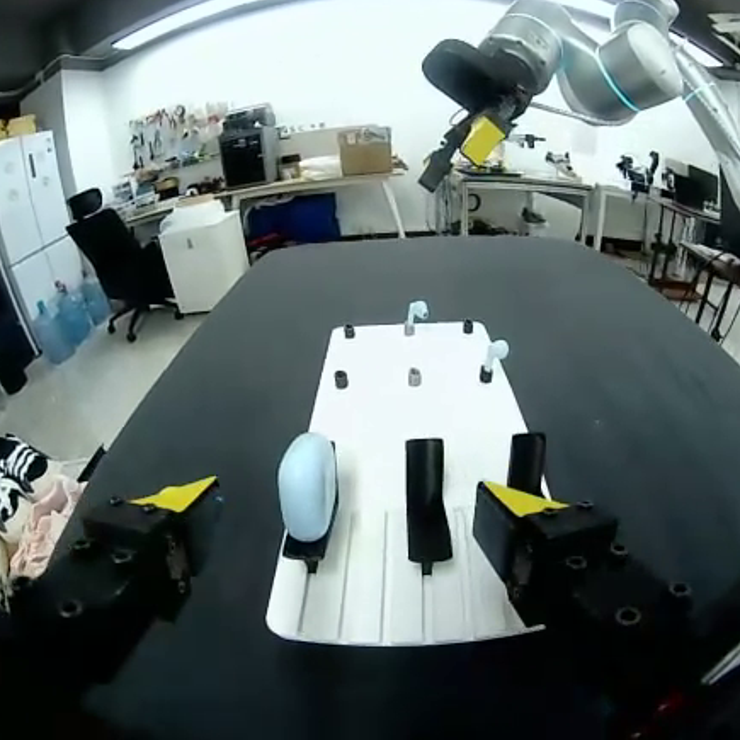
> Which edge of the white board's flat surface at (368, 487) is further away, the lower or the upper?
Upper
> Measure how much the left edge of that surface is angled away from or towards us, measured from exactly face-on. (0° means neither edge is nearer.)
5 deg away
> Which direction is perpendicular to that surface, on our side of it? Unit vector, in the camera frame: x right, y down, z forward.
[-0.07, -0.81, -0.59]
